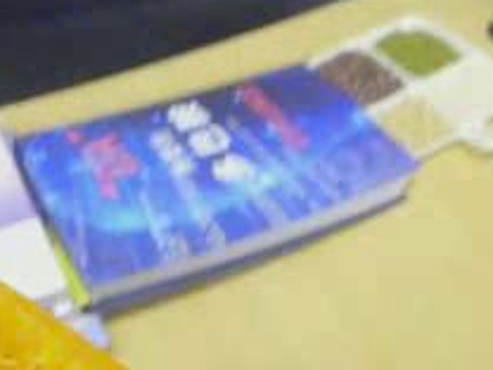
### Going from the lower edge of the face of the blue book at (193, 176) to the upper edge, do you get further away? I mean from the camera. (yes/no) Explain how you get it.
Normal (right, down, forward): [0.16, -0.70, -0.69]
Result: yes

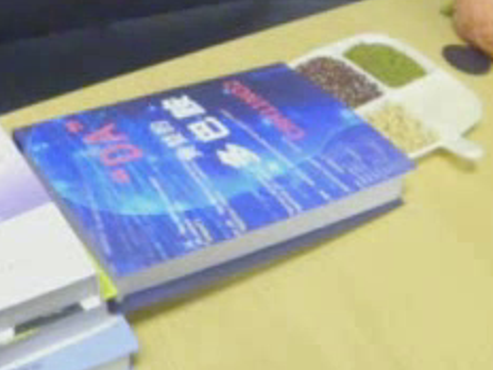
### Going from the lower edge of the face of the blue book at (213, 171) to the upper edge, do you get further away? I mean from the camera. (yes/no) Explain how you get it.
Normal (right, down, forward): [0.17, -0.77, -0.61]
Result: yes

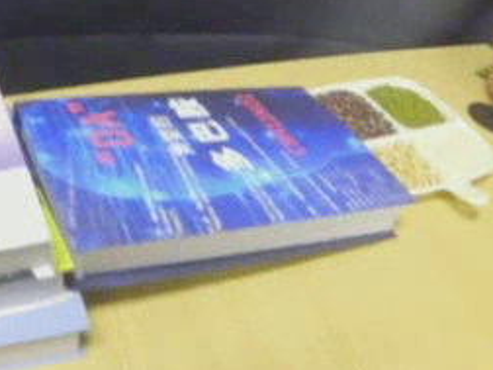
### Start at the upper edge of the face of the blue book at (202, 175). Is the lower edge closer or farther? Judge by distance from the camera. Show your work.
Normal (right, down, forward): [0.28, -0.77, -0.58]
Result: closer

